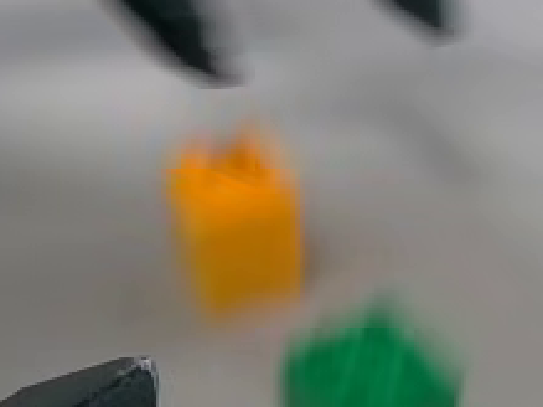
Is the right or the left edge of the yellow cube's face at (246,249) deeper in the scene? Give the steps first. Normal (right, down, forward): (0.35, 0.53, -0.77)
Result: The right edge.
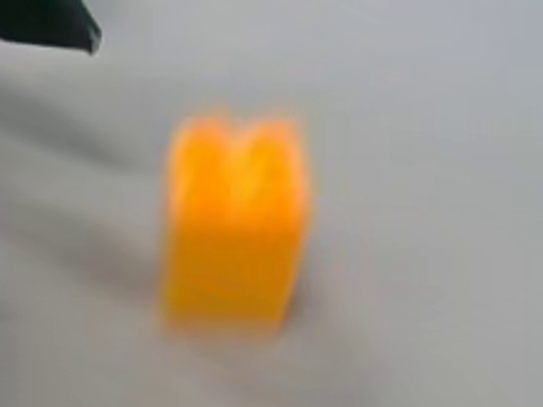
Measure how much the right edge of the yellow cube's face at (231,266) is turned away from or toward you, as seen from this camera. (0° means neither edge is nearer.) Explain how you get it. Normal (right, down, forward): (0.07, 0.62, -0.78)
Result: Away from me by 3 degrees.
